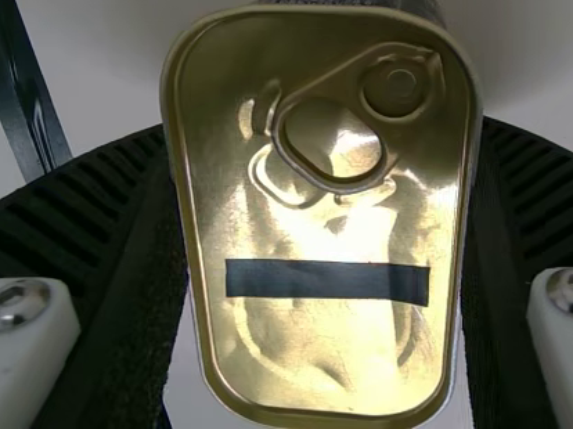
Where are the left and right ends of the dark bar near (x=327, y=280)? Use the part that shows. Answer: (x=224, y=276) and (x=428, y=284)
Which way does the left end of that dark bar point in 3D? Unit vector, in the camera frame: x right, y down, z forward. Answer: [-0.98, -0.04, 0.21]
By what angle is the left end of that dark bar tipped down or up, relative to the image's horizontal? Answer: 2° up
